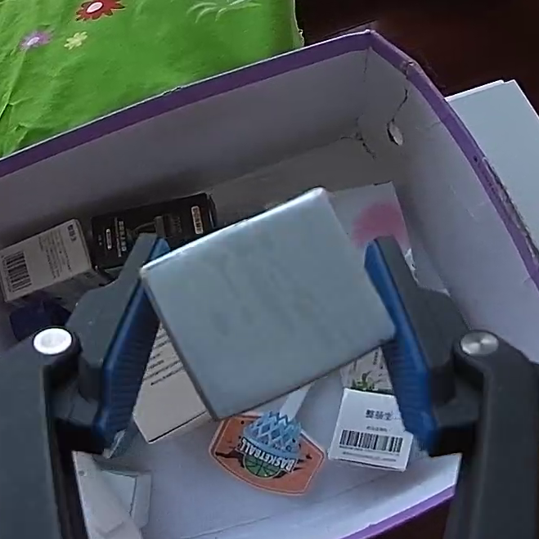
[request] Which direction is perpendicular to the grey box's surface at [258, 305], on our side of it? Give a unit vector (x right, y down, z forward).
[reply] x=-0.02, y=-0.04, z=-1.00
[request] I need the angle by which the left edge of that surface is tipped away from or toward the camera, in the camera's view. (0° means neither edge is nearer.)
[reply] 3 deg away
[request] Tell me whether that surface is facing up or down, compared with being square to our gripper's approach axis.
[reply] up
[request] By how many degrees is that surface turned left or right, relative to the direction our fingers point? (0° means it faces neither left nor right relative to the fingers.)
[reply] 2 deg left
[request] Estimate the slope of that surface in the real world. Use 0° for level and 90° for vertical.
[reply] 15 deg
